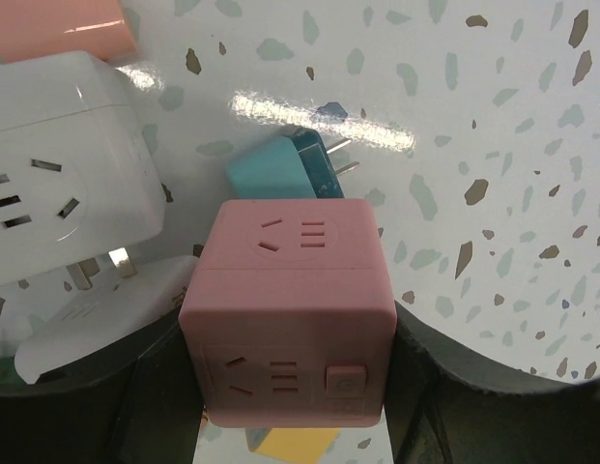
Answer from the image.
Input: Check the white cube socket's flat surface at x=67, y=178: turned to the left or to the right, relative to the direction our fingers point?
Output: right
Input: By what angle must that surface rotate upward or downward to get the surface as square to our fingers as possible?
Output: turn it 30° down
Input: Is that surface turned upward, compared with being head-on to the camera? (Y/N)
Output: N
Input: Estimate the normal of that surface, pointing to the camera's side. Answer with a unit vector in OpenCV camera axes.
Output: (0.30, 0.29, -0.91)
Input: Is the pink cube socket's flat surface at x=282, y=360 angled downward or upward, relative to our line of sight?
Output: down
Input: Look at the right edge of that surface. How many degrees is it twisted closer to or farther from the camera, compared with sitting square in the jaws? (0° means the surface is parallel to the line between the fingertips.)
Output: 2° closer
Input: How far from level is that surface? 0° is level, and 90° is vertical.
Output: 23°
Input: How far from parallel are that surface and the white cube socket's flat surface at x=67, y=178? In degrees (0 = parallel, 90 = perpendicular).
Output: 24°
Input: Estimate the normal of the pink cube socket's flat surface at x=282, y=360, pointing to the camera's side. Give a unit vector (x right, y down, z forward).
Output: (-0.05, 0.50, -0.86)
